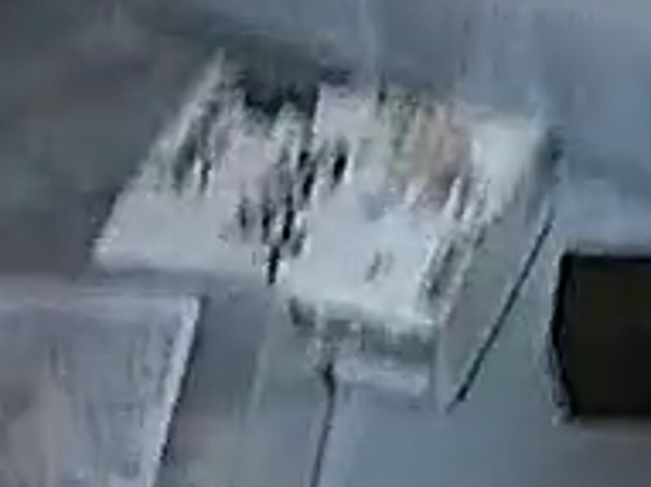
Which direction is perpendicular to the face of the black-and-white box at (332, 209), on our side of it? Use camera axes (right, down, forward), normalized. (-0.28, -0.59, -0.75)
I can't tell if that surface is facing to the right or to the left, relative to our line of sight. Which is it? Left.
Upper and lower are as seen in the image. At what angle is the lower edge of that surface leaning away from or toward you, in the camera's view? Toward by 39°.
